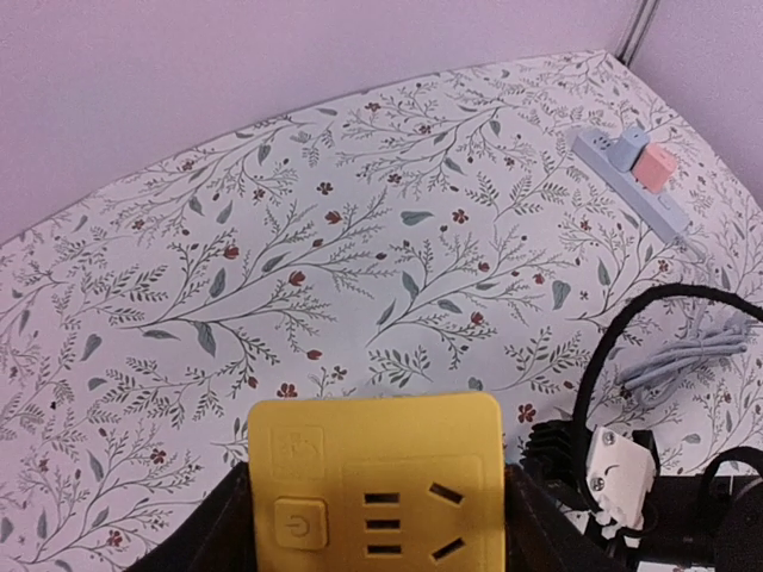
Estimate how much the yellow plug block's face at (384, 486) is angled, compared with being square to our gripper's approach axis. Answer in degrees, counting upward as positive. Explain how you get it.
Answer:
Normal (right, down, forward): [-0.10, -0.24, -0.96]
Fingers: [0.00, -0.43, 0.90]
Result: 40
